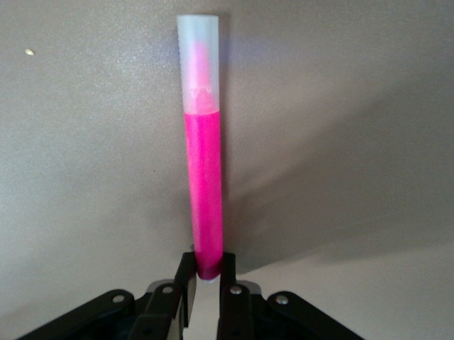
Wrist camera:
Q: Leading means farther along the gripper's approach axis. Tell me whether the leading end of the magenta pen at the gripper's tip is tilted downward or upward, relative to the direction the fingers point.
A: Down
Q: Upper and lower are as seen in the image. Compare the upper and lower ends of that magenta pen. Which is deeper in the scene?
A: The lower end
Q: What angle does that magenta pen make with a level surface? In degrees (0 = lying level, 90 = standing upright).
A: 3°
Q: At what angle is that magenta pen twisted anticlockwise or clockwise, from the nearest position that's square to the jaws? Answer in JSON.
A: {"direction": "none", "degrees": 0}
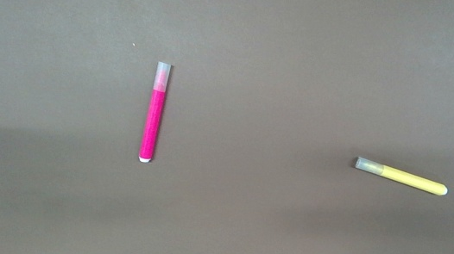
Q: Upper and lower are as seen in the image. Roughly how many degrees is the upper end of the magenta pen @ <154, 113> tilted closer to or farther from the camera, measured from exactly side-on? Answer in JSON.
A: {"direction": "closer", "degrees": 7}
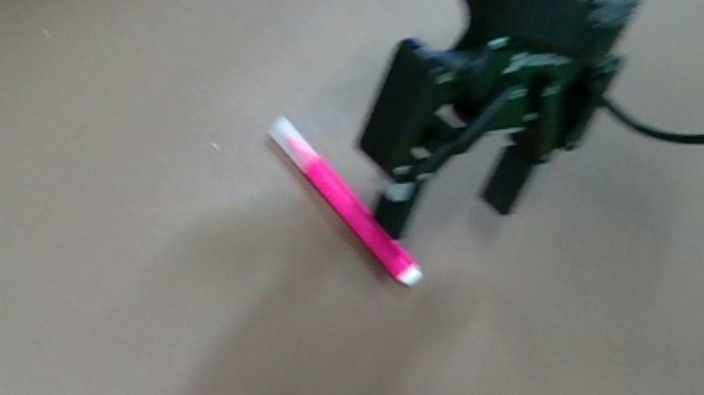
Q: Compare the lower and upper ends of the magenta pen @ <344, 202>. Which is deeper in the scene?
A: The upper end
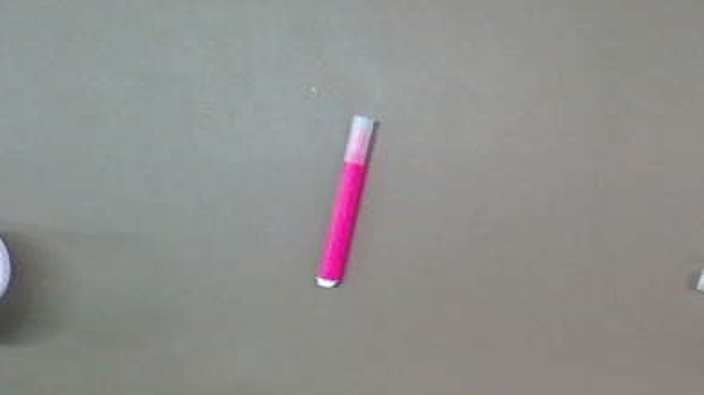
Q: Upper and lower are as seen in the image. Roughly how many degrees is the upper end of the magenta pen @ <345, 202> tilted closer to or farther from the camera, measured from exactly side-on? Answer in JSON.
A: {"direction": "closer", "degrees": 4}
